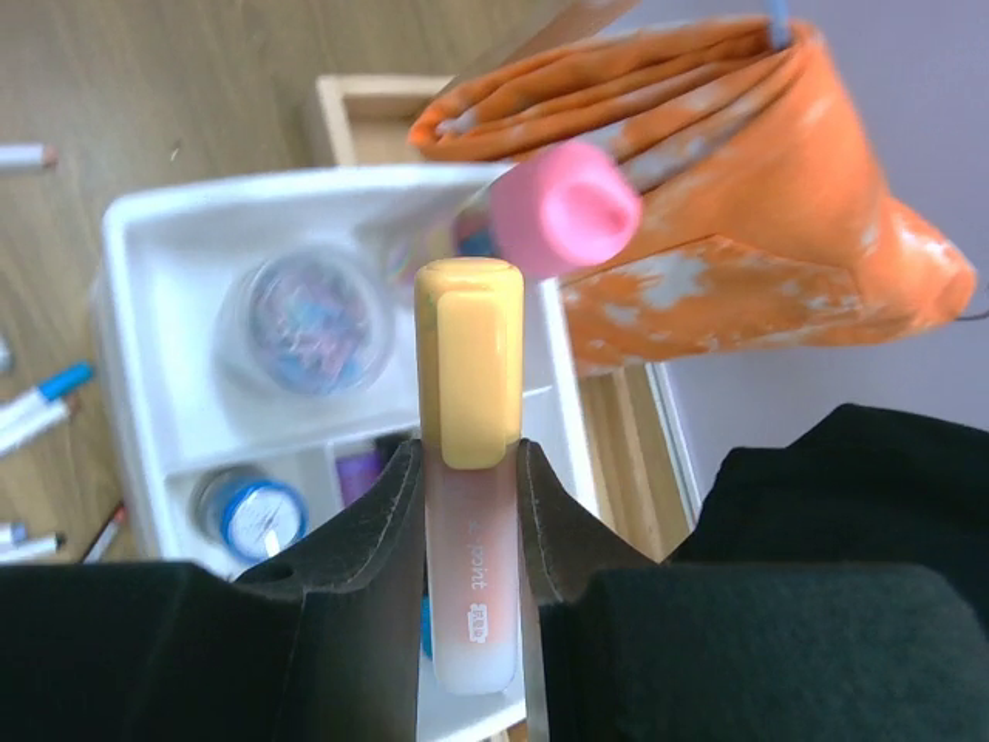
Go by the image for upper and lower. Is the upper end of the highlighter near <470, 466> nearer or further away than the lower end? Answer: Nearer.
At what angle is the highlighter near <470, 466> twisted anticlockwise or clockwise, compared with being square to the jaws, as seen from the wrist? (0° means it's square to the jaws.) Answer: 2 degrees clockwise.
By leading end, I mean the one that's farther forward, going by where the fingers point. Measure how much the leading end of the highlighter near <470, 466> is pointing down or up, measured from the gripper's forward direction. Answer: 58 degrees up.
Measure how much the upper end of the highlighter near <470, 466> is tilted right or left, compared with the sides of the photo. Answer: 0 degrees.
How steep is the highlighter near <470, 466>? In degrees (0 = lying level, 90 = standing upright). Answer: 19 degrees.
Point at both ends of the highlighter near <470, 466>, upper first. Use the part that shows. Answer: <471, 258> and <468, 694>
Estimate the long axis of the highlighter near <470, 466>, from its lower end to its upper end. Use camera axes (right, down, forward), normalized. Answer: [0.02, -0.96, -0.30]
